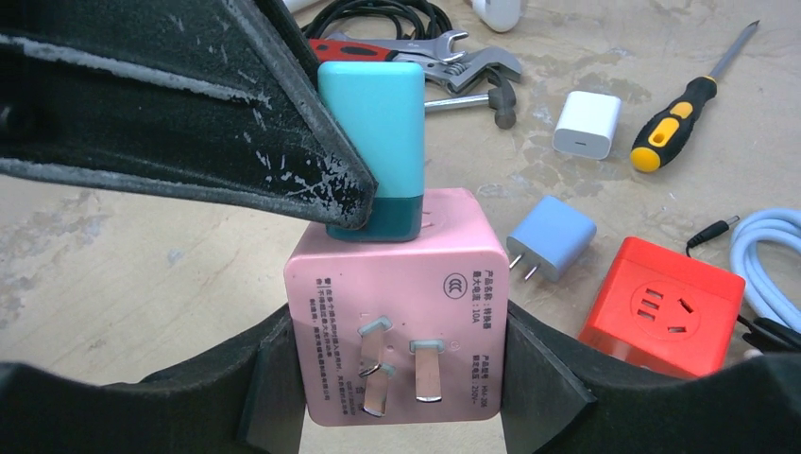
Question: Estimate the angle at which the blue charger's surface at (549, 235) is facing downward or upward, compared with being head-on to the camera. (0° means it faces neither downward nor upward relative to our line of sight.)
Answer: 28° up

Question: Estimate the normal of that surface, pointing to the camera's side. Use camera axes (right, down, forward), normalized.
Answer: x=-0.21, y=-0.49, z=-0.84

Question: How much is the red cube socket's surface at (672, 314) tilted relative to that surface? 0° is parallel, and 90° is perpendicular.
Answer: 1°

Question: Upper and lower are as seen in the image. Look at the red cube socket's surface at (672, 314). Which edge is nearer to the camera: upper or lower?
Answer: Lower

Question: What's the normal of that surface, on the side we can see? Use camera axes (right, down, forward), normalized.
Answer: x=-0.22, y=-0.50, z=-0.84

